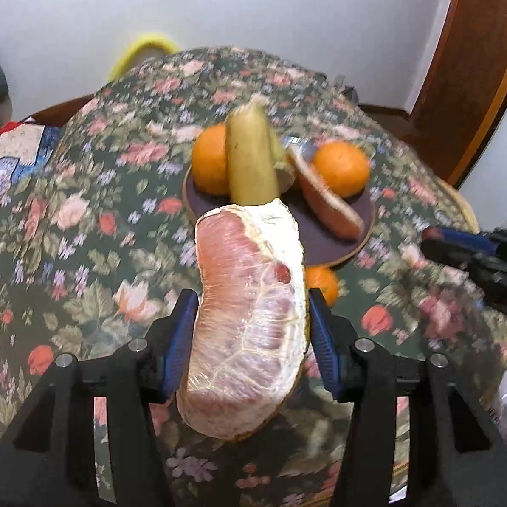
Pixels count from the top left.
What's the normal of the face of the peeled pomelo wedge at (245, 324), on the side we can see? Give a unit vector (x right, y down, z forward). (-0.12, -0.51, -0.85)
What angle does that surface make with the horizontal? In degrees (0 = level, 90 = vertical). 15°
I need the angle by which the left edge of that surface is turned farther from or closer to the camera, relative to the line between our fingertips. farther by 8°
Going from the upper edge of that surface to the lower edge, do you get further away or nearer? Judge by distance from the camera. nearer
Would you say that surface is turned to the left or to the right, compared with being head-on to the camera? left
